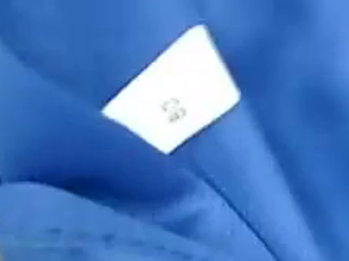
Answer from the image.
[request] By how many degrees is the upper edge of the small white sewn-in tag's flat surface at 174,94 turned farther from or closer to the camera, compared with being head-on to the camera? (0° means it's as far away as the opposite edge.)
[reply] 6 degrees closer.
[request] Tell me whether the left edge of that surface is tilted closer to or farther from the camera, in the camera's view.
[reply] Farther.
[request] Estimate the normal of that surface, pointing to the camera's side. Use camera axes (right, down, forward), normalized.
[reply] (-0.18, 0.14, -0.97)
